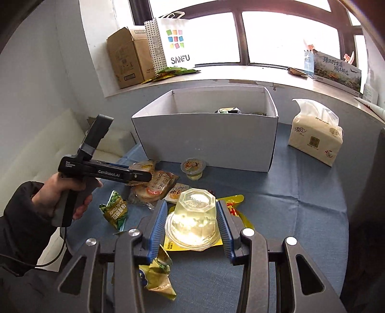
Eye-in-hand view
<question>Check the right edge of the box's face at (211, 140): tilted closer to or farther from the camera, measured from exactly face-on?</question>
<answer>Closer to the camera.</answer>
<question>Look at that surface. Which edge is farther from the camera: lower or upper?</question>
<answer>The lower edge.</answer>
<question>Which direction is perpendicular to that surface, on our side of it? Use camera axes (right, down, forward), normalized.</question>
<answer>x=-0.33, y=0.63, z=-0.70</answer>
